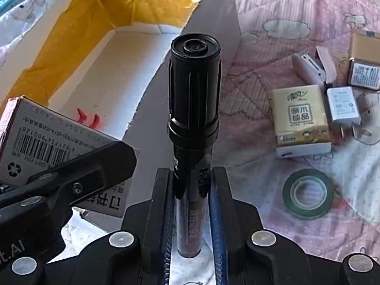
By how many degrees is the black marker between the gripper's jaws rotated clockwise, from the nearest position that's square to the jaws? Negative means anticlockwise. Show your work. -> Ends: lower (188, 258); upper (196, 33)
Axis, upper to lower (right, down, forward): (-0.02, 0.69, 0.73)
Fingers: (-0.01, -0.40, 0.92)
Result: 0
